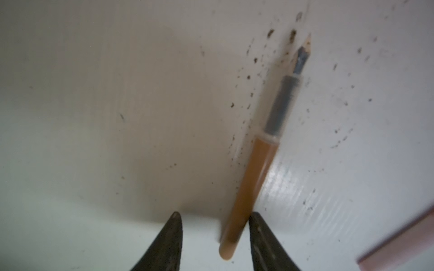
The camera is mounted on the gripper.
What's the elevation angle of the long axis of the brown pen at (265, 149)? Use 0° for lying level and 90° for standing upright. 5°
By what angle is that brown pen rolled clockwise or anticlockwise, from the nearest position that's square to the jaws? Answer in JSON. {"direction": "clockwise", "degrees": 18}
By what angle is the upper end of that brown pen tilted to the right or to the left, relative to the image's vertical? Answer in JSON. {"direction": "right", "degrees": 21}
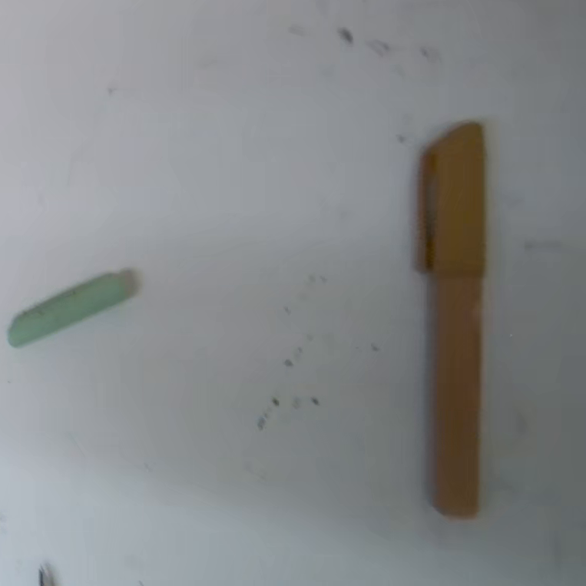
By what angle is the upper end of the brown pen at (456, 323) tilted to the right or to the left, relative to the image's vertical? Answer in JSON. {"direction": "none", "degrees": 0}
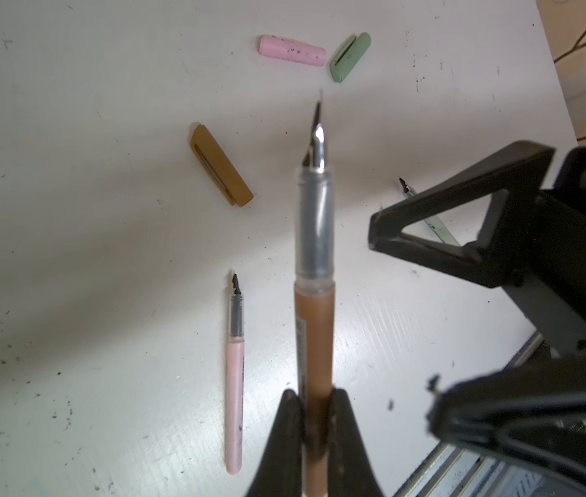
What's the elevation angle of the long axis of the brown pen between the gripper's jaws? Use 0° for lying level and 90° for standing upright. 20°
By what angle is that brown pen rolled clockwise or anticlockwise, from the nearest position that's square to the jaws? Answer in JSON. {"direction": "none", "degrees": 0}
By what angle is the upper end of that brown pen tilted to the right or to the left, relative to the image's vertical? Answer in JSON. {"direction": "none", "degrees": 0}
